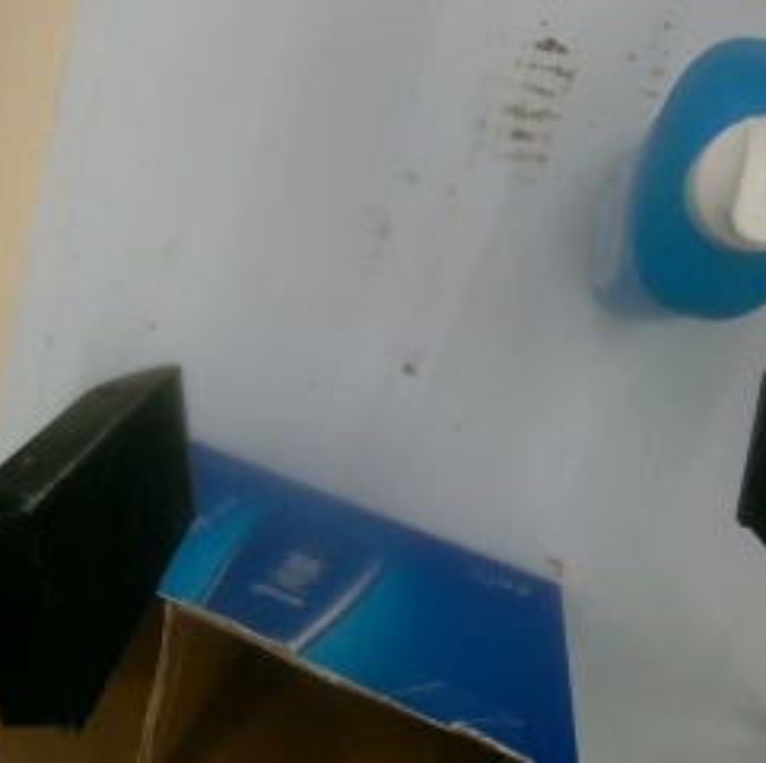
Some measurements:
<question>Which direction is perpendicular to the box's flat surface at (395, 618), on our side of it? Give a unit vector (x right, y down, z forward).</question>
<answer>x=0.32, y=-0.93, z=-0.18</answer>
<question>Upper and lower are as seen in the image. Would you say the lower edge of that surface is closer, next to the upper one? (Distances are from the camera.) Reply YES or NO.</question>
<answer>YES</answer>
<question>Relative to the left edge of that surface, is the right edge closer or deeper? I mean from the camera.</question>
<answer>deeper</answer>
